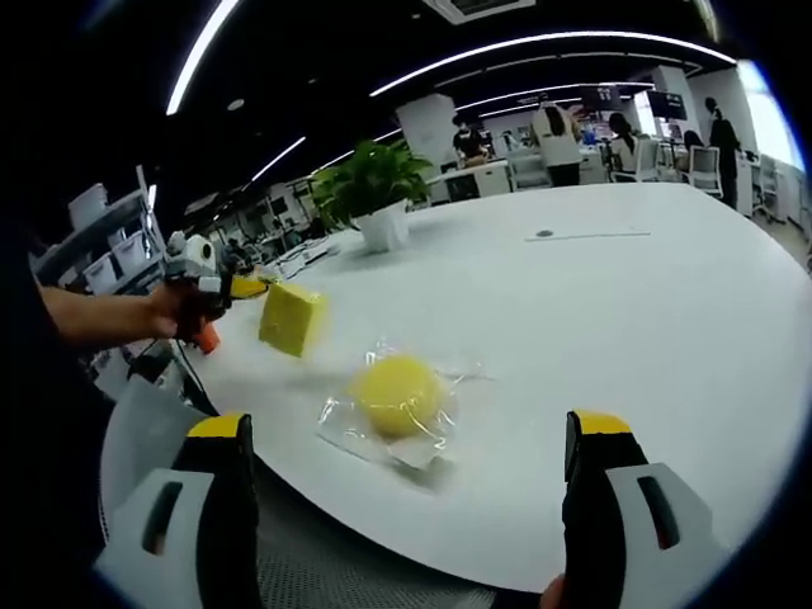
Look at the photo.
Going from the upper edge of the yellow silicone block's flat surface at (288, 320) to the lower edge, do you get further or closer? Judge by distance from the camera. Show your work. Normal (right, down, forward): x=-0.14, y=0.11, z=-0.98
Result: Further
